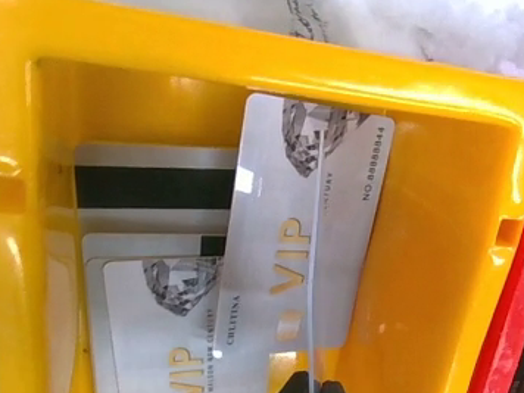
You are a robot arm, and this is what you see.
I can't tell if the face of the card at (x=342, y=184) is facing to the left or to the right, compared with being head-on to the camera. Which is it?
Right.

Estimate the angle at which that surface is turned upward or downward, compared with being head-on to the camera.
Down by 18°.

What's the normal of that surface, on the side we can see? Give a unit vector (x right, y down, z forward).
(0.39, 0.27, -0.88)

